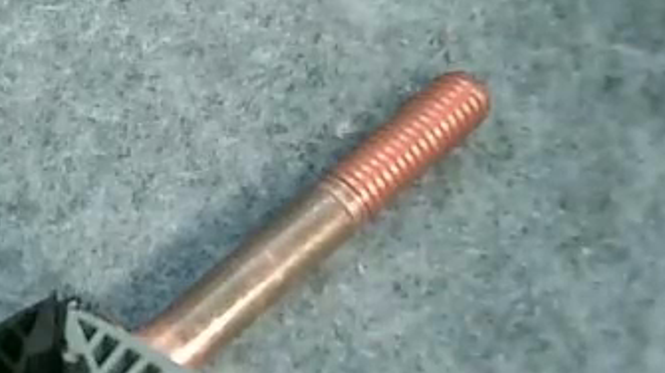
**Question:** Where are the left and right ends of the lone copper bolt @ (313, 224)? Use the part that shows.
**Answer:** (157, 356) and (481, 84)

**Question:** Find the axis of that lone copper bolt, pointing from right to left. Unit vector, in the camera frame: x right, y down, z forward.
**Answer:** [-0.73, 0.63, -0.26]

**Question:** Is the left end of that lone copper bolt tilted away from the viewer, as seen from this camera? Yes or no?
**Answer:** No.

